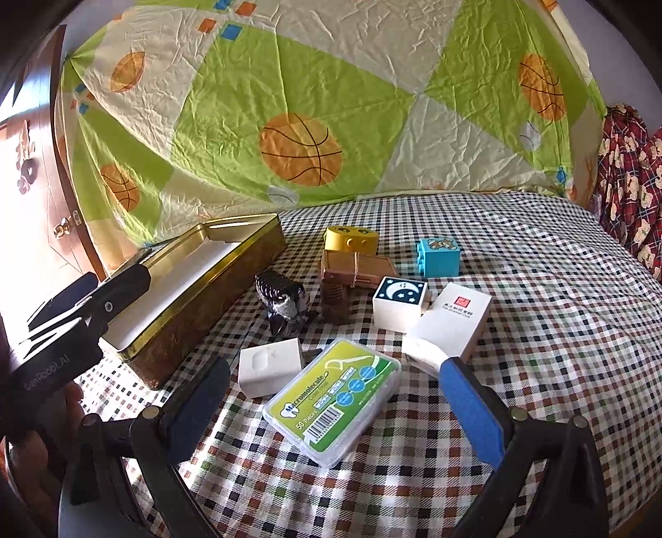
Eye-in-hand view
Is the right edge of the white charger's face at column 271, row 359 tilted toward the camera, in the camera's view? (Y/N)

Y

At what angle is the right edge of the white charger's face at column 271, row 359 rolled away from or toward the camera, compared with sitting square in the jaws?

Toward by 8 degrees.

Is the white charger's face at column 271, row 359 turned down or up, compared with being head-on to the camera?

Up.

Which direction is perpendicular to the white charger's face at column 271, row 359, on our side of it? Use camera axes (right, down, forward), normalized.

[-0.13, -0.86, -0.49]

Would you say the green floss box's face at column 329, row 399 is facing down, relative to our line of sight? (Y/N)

N

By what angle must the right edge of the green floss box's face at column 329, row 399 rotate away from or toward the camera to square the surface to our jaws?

Turn it away from the camera by 8 degrees.

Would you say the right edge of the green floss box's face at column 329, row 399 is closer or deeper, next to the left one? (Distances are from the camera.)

Closer.

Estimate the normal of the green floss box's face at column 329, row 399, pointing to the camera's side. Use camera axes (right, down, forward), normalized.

[-0.13, -0.83, -0.53]

